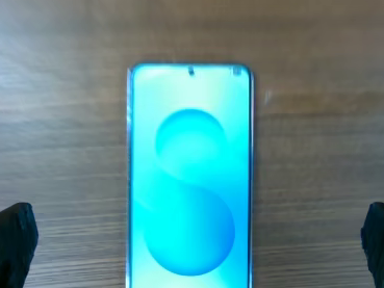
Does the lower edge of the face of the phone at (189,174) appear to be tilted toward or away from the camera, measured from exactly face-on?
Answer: Away
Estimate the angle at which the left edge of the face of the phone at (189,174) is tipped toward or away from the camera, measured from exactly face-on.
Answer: Toward by 1 deg
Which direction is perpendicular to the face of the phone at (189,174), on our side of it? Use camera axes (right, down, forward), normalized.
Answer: (0.03, 0.10, -0.99)
